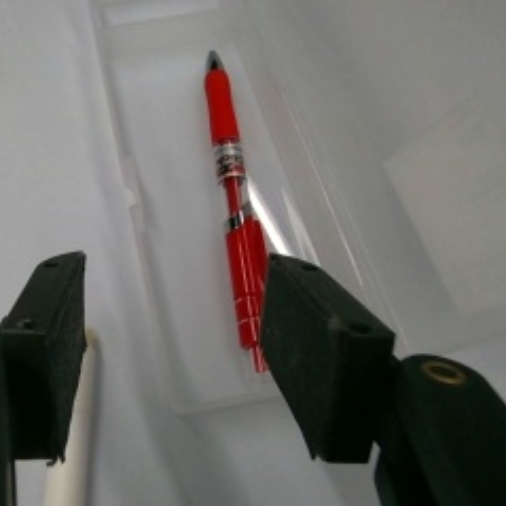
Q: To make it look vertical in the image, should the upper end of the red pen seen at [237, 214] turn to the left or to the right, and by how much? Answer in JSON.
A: {"turn": "right", "degrees": 8}
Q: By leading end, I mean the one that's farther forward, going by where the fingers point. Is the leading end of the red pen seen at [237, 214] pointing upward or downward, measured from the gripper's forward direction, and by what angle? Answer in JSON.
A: {"direction": "up", "degrees": 51}
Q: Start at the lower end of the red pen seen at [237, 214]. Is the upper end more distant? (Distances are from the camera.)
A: Yes
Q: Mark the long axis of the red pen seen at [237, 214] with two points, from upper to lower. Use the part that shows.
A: [214, 51] and [259, 371]
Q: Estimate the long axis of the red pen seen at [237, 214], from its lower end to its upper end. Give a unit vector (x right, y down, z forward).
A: x=-0.14, y=-0.93, z=0.35
